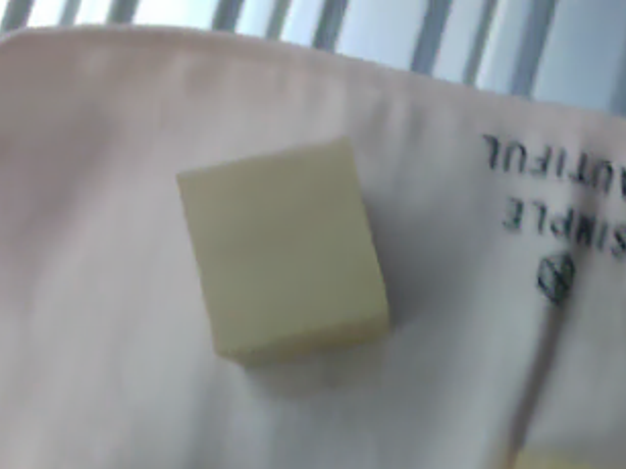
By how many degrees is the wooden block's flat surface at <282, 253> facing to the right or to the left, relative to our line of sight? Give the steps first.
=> Normal (right, down, forward): (-0.06, -0.22, -0.97)
Result: 6 degrees left
